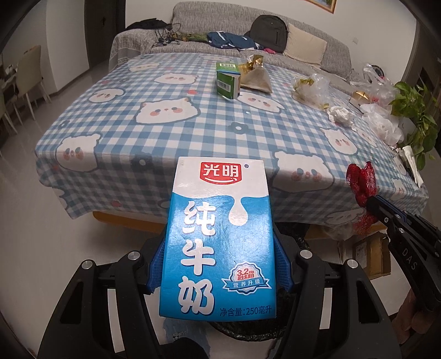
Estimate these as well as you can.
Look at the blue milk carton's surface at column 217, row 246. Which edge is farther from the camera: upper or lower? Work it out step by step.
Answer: Normal (right, down, forward): [0.05, -0.57, -0.82]
Result: Upper.
